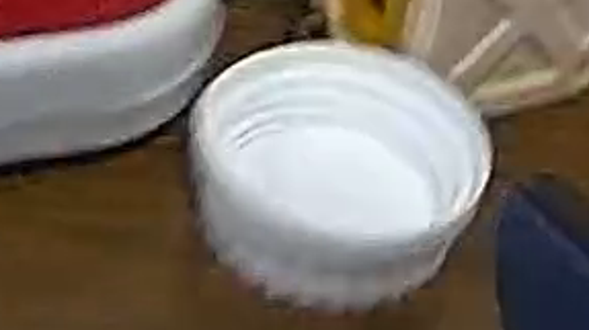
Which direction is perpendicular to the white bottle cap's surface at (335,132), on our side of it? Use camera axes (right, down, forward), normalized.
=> [0.06, -0.60, -0.80]
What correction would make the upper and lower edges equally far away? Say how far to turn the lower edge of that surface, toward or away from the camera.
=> turn it 38° away from the camera
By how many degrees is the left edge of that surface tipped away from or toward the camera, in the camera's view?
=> 5° toward
